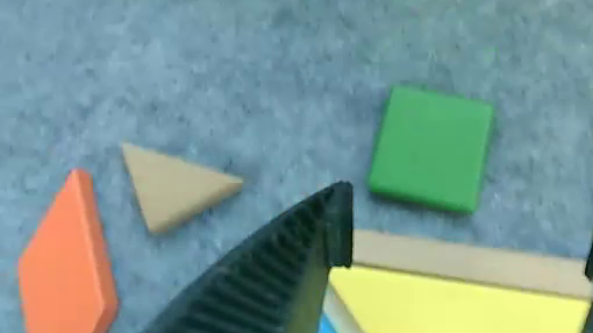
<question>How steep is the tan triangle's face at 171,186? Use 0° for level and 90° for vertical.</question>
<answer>0 degrees</answer>
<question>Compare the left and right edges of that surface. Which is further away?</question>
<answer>the left edge</answer>
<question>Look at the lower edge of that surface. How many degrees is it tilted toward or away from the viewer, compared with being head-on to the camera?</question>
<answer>toward the viewer by 13 degrees</answer>
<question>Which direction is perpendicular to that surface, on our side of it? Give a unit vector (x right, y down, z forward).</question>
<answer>(-0.27, -0.22, -0.94)</answer>
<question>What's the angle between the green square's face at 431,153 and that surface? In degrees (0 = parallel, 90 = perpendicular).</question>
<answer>1 degree</answer>
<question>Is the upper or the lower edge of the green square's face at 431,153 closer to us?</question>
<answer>the lower edge</answer>
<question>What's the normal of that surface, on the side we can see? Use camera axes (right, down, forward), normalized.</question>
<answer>(-0.28, -0.20, -0.94)</answer>
